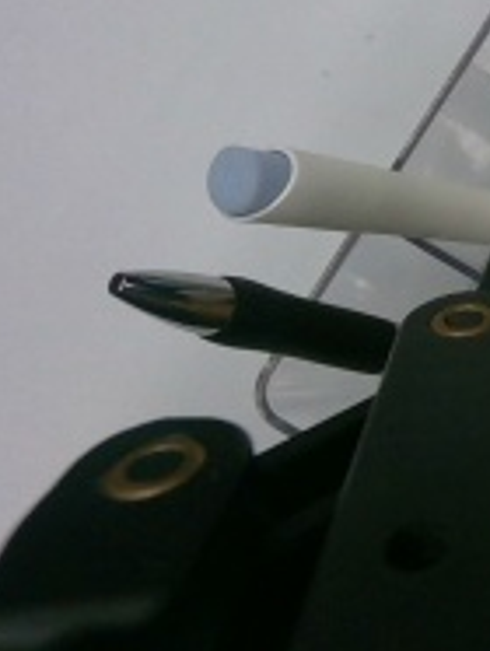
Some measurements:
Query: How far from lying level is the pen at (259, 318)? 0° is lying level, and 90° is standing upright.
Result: 58°.
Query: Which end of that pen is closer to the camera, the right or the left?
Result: The left end.
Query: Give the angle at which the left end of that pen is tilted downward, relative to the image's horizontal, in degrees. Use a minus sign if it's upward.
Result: -13
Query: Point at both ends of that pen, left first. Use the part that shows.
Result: (109, 282) and (390, 349)
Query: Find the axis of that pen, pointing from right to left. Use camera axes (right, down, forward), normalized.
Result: [-0.82, -0.23, -0.53]
